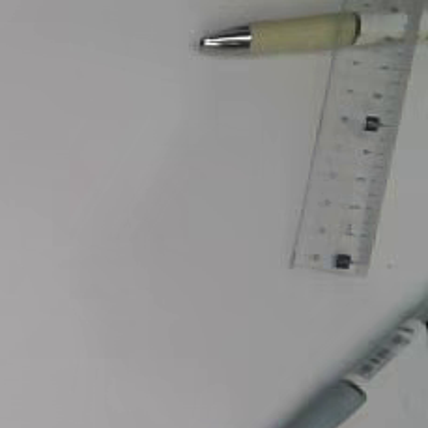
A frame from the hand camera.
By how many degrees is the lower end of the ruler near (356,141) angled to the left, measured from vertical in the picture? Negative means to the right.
12

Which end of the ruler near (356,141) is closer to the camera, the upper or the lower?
the lower end

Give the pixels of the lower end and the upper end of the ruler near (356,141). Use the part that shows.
(327,272) and (386,0)

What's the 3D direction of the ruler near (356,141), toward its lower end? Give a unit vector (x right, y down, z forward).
x=-0.16, y=0.96, z=-0.23

